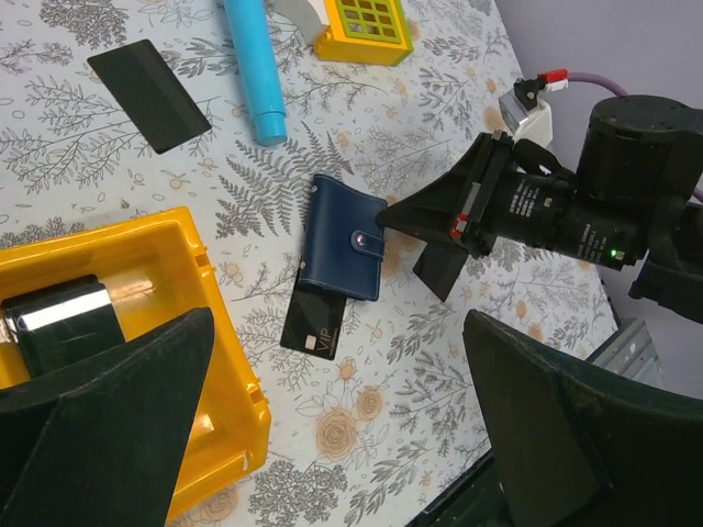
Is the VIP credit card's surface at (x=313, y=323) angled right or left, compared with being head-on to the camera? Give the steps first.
Normal (right, down, forward): x=0.54, y=-0.19, z=-0.82
Result: right
